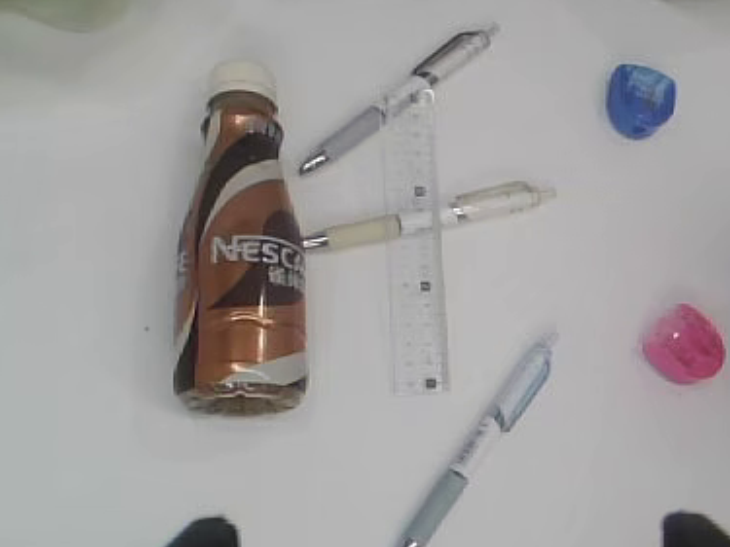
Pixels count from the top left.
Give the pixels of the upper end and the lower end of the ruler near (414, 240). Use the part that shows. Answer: (407, 81) and (422, 394)
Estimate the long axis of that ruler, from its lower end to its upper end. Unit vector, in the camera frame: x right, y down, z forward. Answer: [-0.03, -0.97, 0.25]
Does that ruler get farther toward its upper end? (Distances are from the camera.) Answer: Yes
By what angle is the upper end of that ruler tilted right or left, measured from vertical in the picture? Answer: Left by 3 degrees
